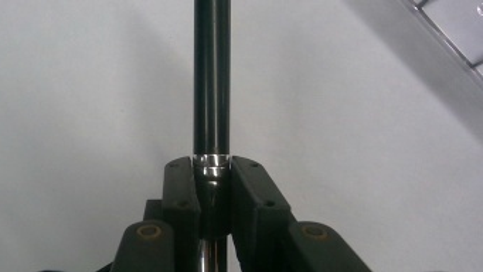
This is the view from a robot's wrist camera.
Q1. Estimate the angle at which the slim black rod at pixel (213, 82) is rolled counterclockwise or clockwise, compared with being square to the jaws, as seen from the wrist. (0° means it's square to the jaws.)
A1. 2 degrees CW

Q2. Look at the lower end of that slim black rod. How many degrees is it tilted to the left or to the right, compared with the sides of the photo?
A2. 2 degrees left

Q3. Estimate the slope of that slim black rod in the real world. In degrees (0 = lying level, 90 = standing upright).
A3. 11 degrees

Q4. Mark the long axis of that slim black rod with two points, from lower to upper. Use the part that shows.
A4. (209, 154) and (216, 0)

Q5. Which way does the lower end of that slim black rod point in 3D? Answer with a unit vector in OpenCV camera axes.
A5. (-0.04, 1.00, -0.03)

